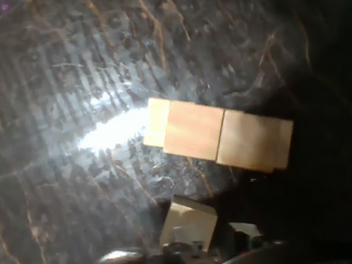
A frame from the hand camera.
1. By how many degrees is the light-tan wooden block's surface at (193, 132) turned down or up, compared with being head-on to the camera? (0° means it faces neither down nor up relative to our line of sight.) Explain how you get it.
Normal (right, down, forward): x=-0.06, y=0.01, z=-1.00
Result: 1 degree down
